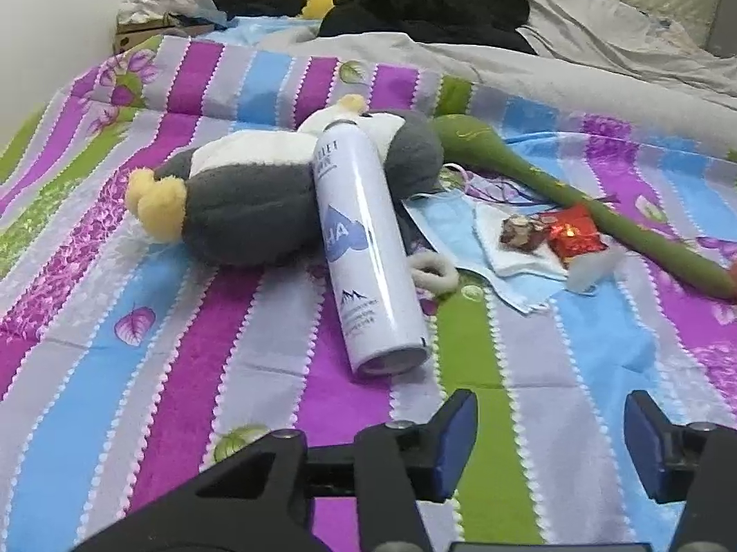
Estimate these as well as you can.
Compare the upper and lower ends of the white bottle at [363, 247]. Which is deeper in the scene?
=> upper
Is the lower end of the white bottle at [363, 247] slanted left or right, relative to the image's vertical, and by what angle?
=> right by 13 degrees
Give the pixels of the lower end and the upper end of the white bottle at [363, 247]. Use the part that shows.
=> [395, 373] and [339, 120]
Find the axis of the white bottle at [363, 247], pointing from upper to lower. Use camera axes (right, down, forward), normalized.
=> (0.21, 0.86, -0.47)
